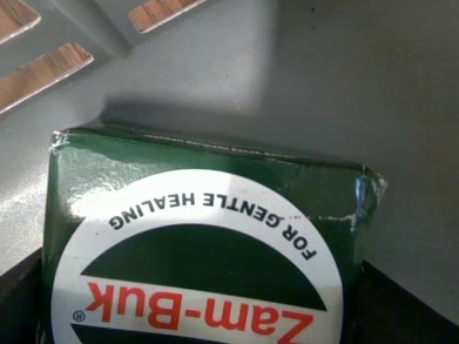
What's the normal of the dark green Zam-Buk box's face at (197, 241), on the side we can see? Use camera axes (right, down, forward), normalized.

x=0.08, y=0.11, z=-0.99

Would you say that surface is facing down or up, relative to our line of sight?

Down

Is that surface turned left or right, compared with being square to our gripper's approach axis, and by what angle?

2 degrees left

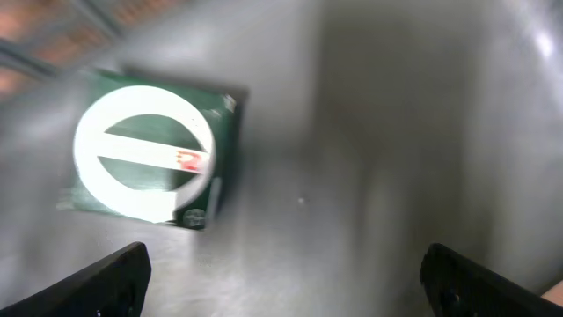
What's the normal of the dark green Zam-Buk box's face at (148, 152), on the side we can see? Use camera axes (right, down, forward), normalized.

x=0.09, y=0.00, z=-1.00

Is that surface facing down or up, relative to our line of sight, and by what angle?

1 degree up

